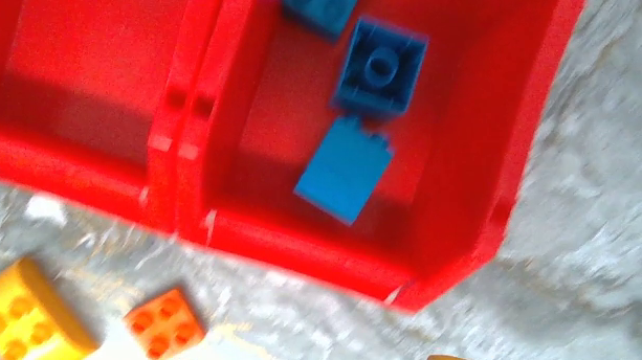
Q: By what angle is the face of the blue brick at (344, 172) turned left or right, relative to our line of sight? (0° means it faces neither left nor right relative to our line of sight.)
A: right by 10 degrees
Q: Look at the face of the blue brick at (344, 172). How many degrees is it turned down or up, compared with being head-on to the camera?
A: up by 2 degrees
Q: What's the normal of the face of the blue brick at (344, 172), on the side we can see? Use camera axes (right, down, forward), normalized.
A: x=0.12, y=-0.01, z=-0.99
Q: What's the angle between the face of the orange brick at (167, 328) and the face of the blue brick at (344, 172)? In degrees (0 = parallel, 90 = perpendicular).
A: 6 degrees
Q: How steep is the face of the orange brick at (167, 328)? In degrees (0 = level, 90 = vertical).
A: 6 degrees
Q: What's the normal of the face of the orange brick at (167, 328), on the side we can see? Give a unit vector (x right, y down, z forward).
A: x=0.06, y=-0.09, z=-0.99
